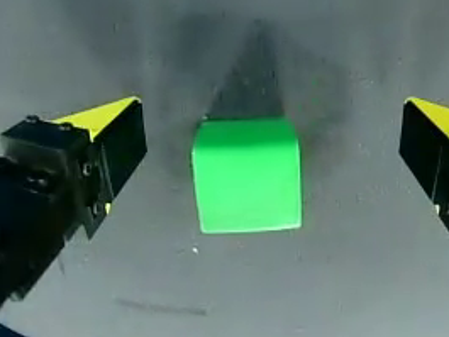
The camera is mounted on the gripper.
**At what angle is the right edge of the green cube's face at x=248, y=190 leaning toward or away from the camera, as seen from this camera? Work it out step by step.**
Normal (right, down, forward): [-0.07, 0.39, -0.92]
Result: 0 degrees.

